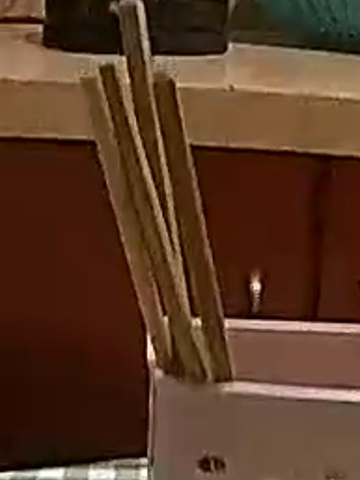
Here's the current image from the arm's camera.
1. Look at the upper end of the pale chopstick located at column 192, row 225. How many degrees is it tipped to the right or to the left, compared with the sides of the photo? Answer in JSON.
{"direction": "left", "degrees": 12}
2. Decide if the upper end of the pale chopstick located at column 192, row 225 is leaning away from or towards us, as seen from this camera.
towards
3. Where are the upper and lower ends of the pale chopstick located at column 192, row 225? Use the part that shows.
column 159, row 69 and column 225, row 381
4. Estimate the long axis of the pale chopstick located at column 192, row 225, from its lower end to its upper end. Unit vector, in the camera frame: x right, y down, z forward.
[-0.19, -0.85, -0.50]
